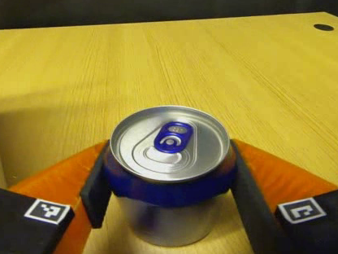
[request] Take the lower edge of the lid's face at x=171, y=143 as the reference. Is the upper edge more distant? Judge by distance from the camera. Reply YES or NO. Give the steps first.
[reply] Normal (right, down, forward): (-0.01, -0.58, -0.82)
Result: YES
